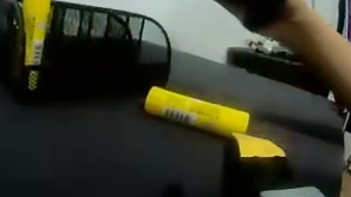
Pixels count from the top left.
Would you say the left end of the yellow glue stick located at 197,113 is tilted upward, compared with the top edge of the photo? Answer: Yep.
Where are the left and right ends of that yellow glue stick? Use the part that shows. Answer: 146,98 and 247,127
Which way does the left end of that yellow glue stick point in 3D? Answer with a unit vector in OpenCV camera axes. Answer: (-0.95, -0.29, 0.13)
